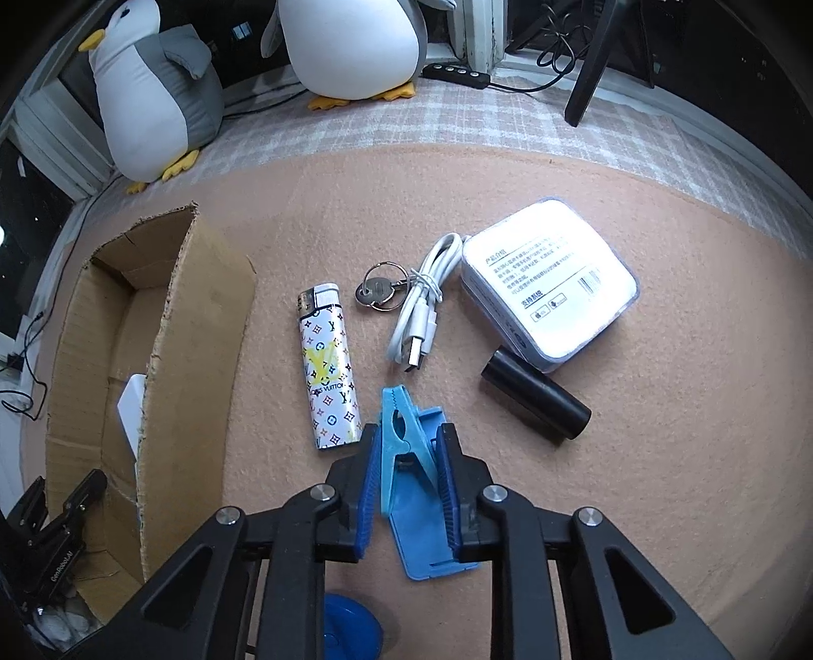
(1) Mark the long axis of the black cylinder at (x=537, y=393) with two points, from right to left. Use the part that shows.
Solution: (x=584, y=428) and (x=490, y=359)
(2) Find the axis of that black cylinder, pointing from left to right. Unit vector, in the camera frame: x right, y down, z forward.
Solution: [0.78, 0.54, -0.30]
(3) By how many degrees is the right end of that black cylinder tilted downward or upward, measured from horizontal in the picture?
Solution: 36 degrees downward
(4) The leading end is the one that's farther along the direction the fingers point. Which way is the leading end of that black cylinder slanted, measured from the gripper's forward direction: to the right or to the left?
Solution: to the left
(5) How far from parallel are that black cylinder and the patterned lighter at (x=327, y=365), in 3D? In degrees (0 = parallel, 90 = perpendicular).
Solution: 40 degrees
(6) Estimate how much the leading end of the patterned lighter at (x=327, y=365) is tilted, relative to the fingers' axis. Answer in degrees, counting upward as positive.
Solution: 58
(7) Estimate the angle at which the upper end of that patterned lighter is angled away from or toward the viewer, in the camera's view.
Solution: 19 degrees away from the viewer
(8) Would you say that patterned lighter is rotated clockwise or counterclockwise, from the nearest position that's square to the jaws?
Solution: counterclockwise
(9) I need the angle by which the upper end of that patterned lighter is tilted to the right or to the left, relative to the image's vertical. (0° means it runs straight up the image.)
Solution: 8 degrees to the left
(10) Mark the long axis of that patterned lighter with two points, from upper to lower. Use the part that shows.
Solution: (x=317, y=284) and (x=340, y=446)
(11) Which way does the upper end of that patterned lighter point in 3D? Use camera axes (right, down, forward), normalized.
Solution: [-0.21, -0.91, 0.36]
